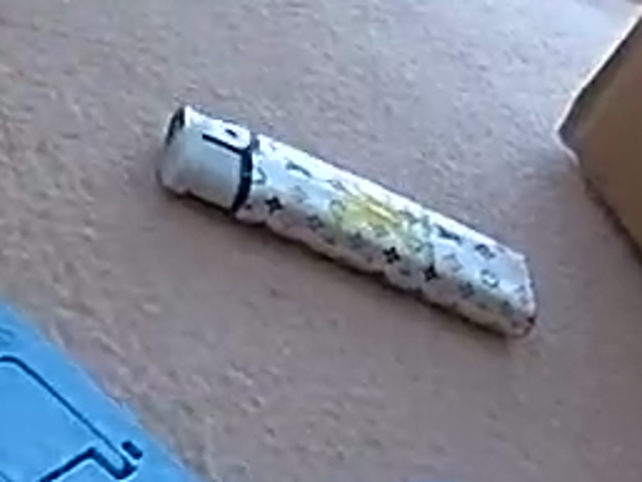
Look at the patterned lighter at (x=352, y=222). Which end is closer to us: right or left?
the left end
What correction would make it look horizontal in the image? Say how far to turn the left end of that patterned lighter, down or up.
turn it 25° down
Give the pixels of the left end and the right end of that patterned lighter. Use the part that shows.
(x=161, y=139) and (x=538, y=313)
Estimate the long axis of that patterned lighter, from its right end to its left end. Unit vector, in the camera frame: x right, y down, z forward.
(-0.87, -0.38, -0.31)
